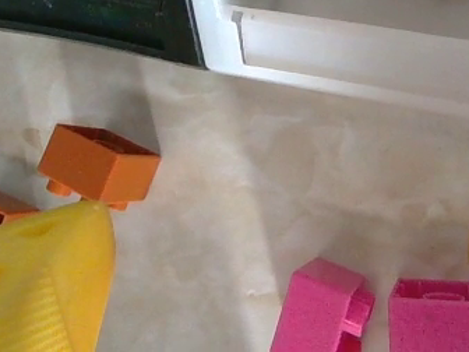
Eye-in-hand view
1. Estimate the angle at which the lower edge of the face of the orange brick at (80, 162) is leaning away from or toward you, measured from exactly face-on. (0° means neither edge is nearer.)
4° toward me
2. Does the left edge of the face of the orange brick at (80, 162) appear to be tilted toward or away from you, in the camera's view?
away from me
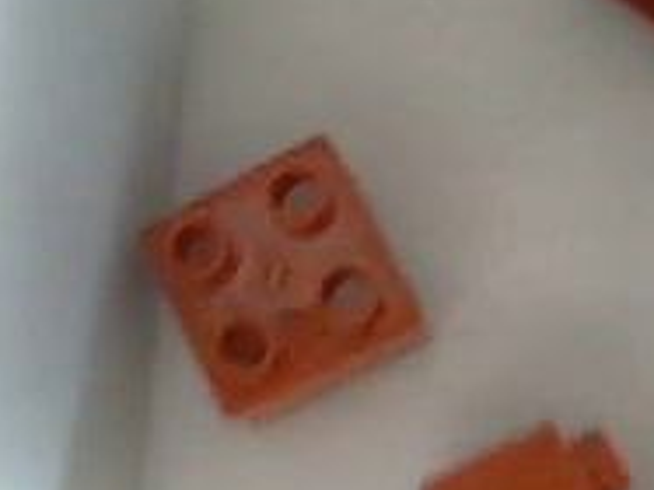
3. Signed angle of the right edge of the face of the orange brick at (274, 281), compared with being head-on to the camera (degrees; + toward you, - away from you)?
7
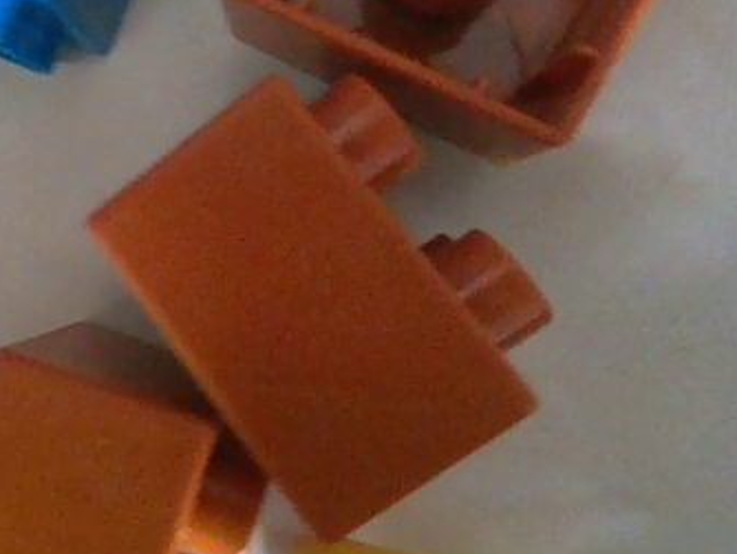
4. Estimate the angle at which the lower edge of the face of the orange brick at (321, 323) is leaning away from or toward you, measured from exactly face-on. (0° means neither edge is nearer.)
4° away from me
